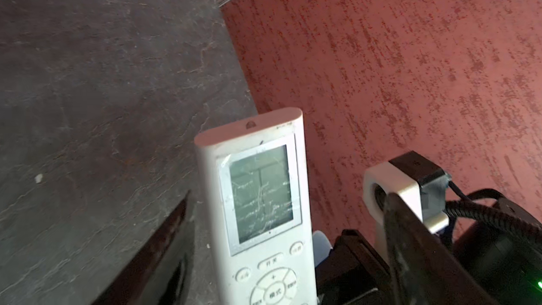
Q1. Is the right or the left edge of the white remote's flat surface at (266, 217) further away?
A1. The right edge

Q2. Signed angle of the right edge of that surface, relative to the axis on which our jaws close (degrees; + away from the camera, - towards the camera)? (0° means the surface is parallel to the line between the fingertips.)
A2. 26

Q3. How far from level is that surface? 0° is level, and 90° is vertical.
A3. 54 degrees

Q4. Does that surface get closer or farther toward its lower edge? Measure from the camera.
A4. Farther

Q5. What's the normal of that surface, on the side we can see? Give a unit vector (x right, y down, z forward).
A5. (0.40, 0.43, -0.81)

